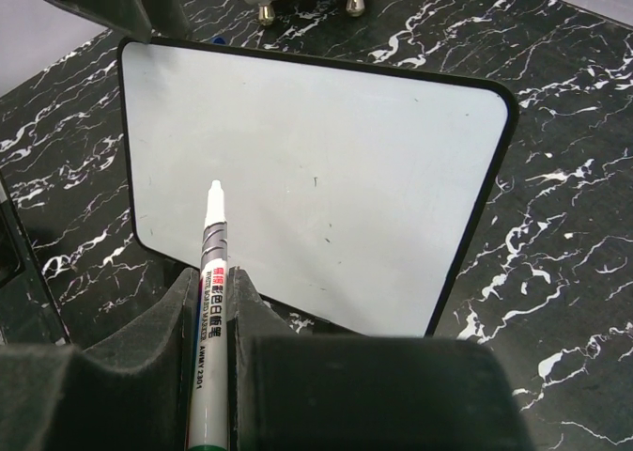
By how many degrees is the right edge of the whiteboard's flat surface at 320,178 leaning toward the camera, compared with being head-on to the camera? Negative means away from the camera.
21
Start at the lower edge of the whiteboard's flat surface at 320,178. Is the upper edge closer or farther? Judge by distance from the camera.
closer
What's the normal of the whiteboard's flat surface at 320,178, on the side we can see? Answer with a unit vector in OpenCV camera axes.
x=-0.35, y=0.41, z=-0.84
